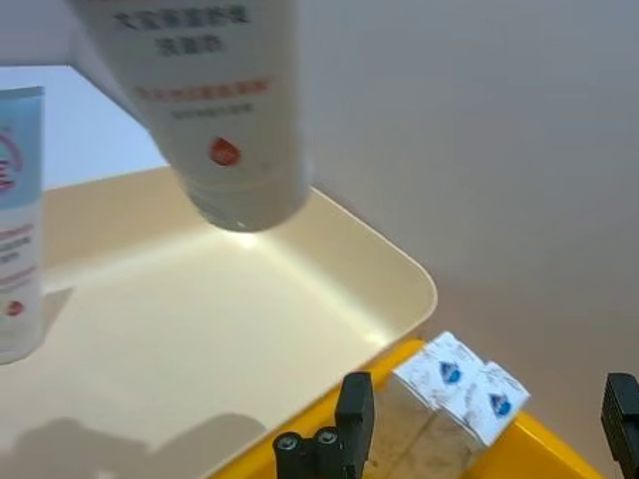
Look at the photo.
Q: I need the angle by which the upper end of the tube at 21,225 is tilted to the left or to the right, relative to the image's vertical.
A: 0 degrees
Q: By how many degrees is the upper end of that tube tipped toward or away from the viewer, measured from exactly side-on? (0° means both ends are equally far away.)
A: 26 degrees toward
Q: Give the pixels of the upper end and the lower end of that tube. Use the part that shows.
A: 19,84 and 22,362
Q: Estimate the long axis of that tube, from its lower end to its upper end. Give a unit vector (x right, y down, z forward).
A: (0.21, -0.90, -0.39)
